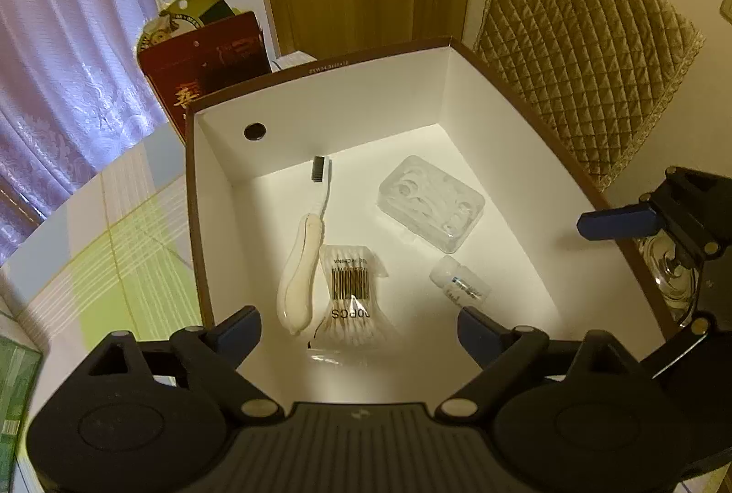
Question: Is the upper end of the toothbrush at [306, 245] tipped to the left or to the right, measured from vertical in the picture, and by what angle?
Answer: 14° right

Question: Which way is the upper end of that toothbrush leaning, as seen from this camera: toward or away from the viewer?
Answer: away

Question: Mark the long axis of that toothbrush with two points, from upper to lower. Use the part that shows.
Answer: [330, 156] and [285, 333]

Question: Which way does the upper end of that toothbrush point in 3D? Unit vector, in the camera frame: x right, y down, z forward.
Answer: [0.12, -0.84, 0.52]

